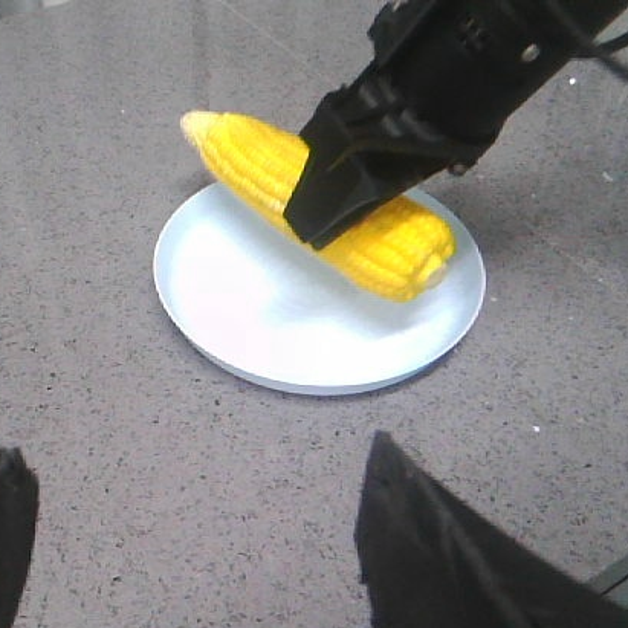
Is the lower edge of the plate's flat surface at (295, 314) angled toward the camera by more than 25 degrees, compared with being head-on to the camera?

yes

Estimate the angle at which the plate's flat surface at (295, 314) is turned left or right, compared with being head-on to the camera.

6 degrees right

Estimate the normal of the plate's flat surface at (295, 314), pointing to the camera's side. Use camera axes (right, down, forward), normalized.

(0.10, -0.70, -0.71)

